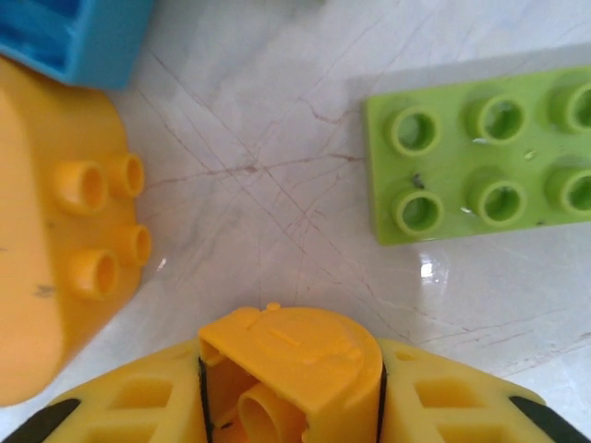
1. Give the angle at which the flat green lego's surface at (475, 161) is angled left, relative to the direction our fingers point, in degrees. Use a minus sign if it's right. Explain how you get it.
Normal (right, down, forward): [-0.04, 0.22, -0.98]
Fingers: [-0.02, -0.44, 0.90]
Result: 3
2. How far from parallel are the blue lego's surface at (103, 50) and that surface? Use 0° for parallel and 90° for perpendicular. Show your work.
Normal (right, down, forward): [0.85, 0.51, 0.12]
Other normal: [-0.04, 0.22, -0.98]
Result: 88°
